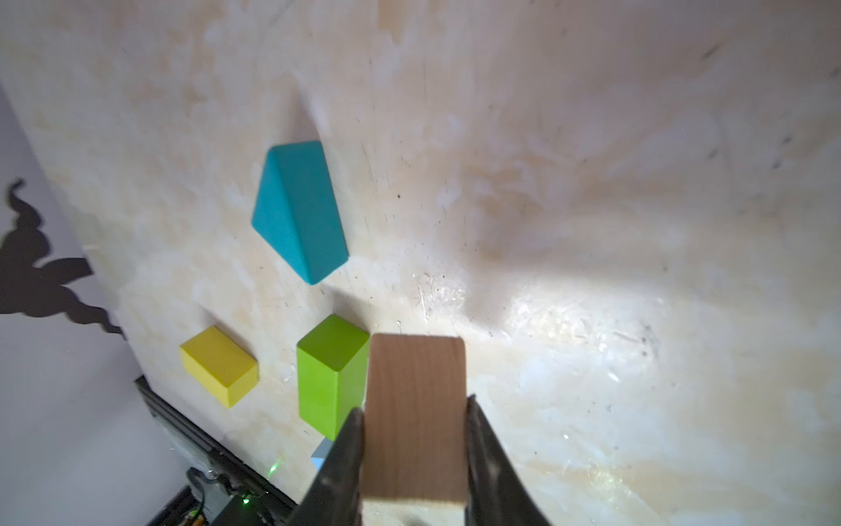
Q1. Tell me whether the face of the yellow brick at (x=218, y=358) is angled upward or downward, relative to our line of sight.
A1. up

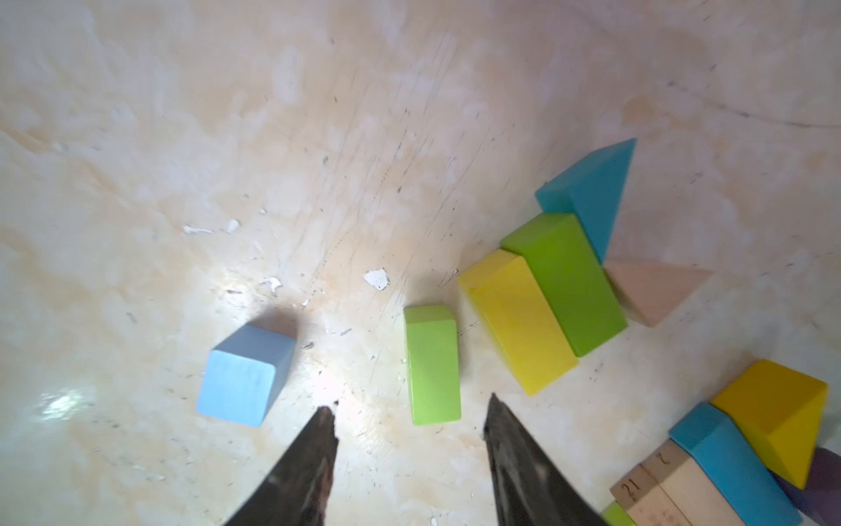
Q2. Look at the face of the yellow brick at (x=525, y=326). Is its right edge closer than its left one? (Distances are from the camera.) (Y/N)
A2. N

